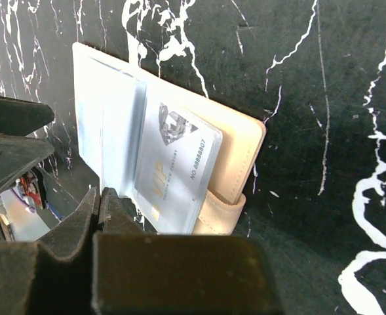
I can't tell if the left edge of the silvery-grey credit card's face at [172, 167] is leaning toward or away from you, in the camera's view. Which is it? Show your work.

Normal (right, down, forward): (-0.72, 0.25, -0.65)
Result: Away from me.

